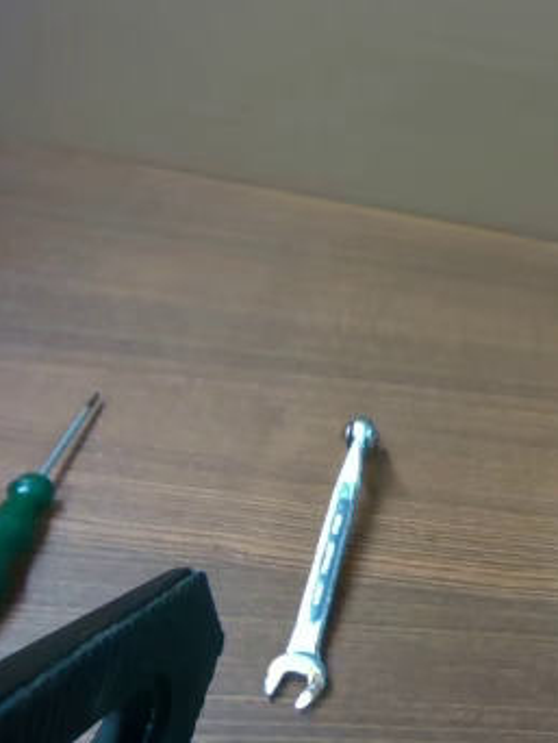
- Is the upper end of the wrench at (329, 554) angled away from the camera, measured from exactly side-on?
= Yes
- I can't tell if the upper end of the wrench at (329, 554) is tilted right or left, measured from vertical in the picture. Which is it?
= Right
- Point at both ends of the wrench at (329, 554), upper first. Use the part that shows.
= (365, 418) and (288, 708)
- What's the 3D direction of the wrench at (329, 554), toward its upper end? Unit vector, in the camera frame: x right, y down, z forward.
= x=0.26, y=-0.64, z=0.73
